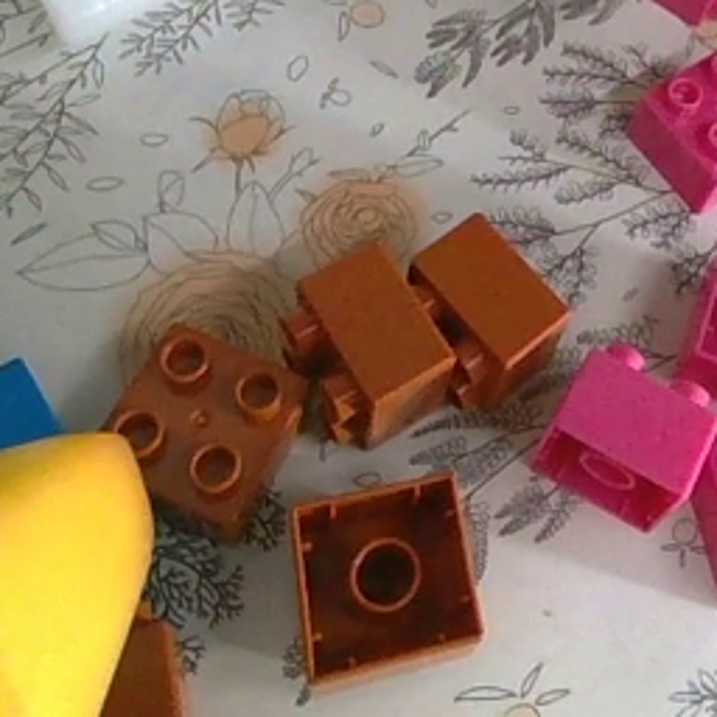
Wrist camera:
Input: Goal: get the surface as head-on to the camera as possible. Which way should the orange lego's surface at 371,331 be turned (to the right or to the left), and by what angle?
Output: Turn it left by 2°.
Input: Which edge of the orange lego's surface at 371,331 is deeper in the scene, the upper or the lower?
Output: Upper.
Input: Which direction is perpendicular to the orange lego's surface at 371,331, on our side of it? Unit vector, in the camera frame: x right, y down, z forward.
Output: [0.03, -0.35, -0.93]
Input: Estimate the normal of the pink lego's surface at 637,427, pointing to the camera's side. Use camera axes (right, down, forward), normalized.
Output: [0.01, -0.34, -0.94]
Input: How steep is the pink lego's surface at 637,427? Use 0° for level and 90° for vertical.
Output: 1°.
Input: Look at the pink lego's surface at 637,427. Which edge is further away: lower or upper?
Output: Upper.
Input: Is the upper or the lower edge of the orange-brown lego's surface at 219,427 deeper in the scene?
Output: Upper.
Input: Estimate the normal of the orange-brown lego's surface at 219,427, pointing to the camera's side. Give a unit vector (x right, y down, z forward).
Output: [-0.02, -0.33, -0.95]
